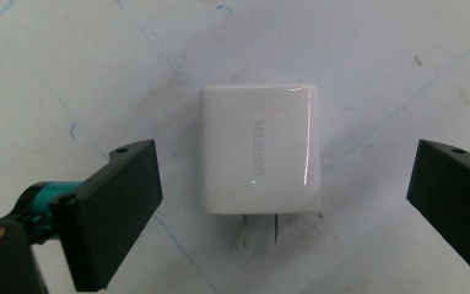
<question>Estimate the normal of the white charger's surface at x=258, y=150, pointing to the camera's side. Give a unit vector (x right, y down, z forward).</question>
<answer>x=-0.11, y=-0.04, z=-0.99</answer>
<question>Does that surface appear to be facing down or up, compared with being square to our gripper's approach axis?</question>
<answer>up</answer>
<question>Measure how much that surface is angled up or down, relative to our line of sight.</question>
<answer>1° up</answer>
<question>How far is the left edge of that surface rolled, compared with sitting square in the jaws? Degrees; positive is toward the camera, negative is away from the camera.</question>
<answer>-1</answer>
